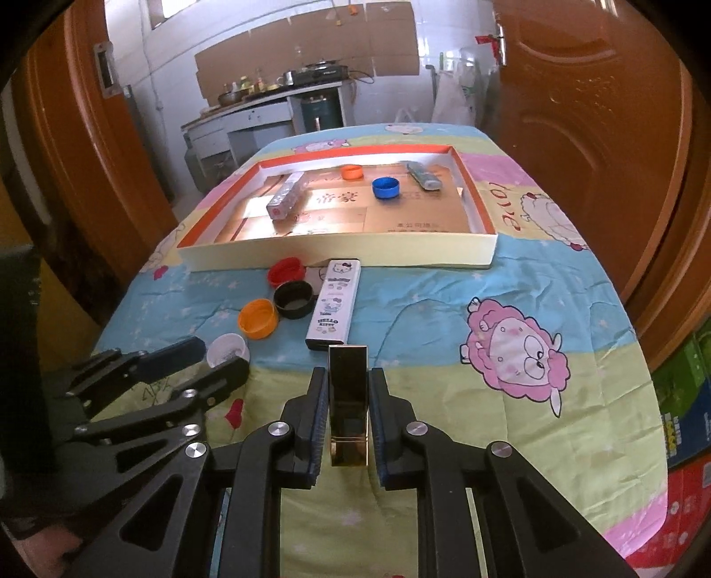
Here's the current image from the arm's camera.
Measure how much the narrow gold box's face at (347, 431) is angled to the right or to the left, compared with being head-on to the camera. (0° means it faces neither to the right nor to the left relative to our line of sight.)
6° to the left.
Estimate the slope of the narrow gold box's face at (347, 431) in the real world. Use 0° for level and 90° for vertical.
37°.
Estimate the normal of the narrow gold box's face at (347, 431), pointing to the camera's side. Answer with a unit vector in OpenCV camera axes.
(-0.06, -0.13, -0.99)
